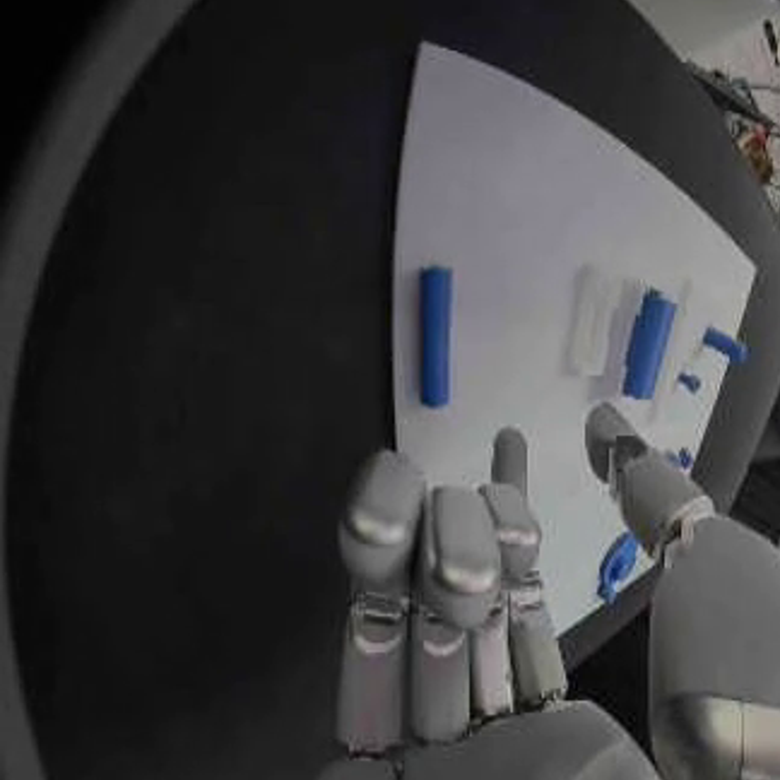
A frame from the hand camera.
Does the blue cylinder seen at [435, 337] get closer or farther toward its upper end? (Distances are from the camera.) closer
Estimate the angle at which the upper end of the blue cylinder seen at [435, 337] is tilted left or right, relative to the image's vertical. right by 1°
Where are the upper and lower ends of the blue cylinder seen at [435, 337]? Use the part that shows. [437, 268] and [436, 406]
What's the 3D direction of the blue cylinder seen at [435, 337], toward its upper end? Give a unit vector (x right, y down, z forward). x=-0.09, y=-0.94, z=-0.32
